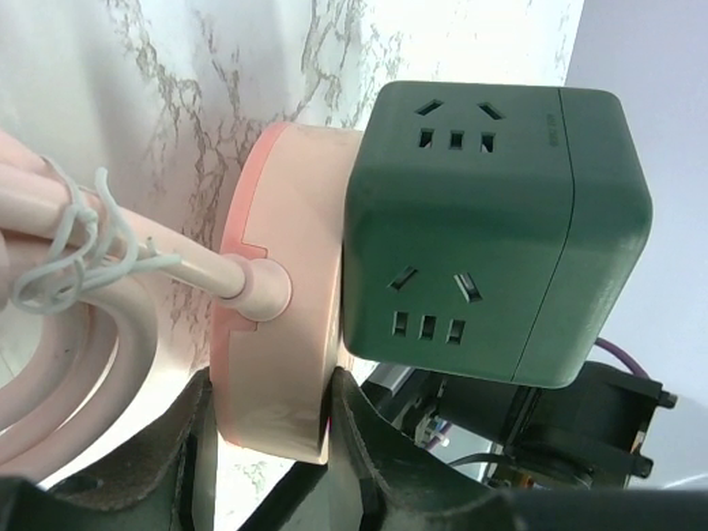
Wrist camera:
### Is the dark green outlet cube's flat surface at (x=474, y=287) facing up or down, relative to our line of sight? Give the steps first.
Normal (right, down, forward): (-0.14, 0.62, -0.77)
Result: Down.

